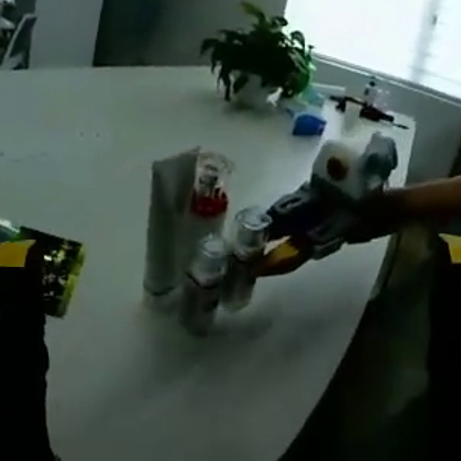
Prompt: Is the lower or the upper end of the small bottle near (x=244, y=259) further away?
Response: The lower end

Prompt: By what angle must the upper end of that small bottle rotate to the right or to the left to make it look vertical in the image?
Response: Turn it 12° to the left

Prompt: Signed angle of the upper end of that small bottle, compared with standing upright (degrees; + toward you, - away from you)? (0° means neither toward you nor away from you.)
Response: -3

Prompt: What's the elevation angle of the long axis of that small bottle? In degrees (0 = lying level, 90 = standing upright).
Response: 84°

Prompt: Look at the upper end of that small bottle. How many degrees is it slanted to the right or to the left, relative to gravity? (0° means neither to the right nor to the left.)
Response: 4° to the left

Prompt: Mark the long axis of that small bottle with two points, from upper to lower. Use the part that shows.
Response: (x=255, y=206) and (x=232, y=310)

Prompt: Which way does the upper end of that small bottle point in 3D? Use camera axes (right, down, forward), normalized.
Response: [0.14, -0.82, -0.55]

